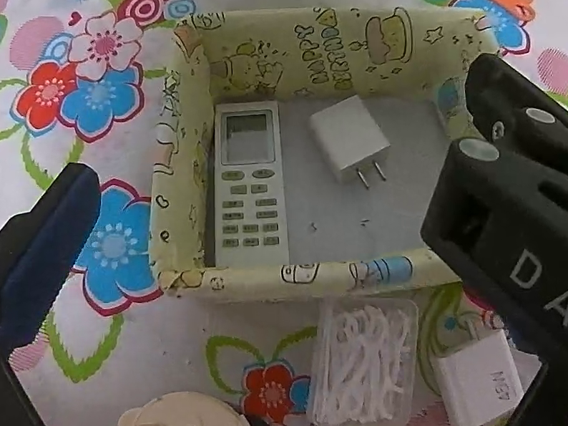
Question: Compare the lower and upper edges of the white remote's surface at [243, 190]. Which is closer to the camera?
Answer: lower

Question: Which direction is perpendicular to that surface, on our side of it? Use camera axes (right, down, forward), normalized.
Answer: (-0.02, -0.30, -0.96)

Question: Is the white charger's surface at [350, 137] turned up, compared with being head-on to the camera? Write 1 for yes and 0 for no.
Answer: 1

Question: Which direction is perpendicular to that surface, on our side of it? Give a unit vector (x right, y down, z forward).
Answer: (-0.07, -0.30, -0.95)

